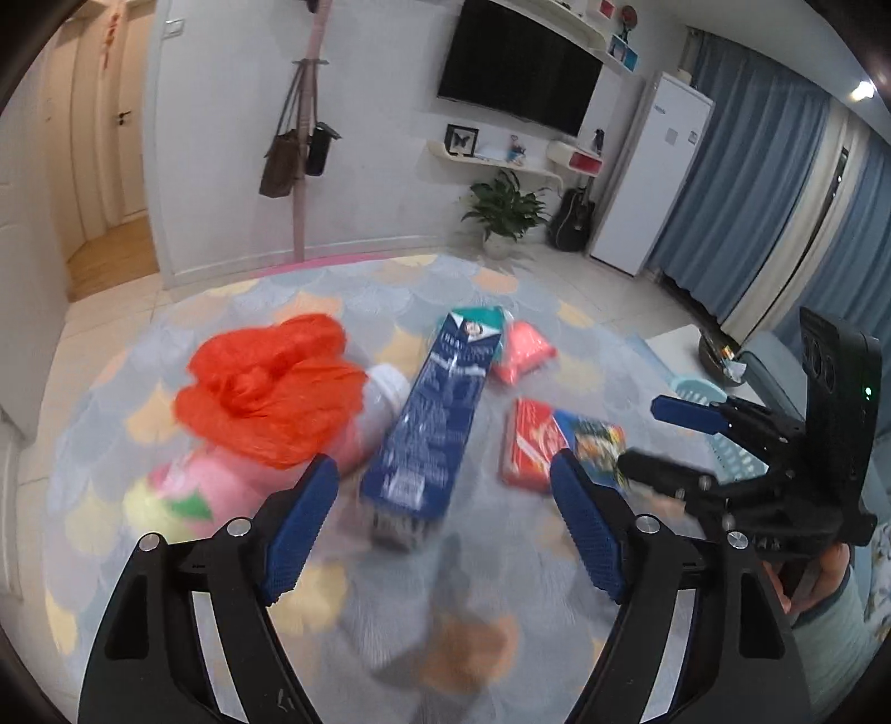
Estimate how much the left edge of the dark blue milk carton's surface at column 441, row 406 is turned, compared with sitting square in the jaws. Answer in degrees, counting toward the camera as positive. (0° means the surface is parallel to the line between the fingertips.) 11
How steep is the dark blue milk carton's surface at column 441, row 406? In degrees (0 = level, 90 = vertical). 1°
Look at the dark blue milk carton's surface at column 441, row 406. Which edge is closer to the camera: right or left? left
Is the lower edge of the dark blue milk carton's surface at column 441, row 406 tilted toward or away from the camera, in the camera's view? toward
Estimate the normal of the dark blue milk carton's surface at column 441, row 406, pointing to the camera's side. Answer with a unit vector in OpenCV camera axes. (0.21, -0.67, -0.71)
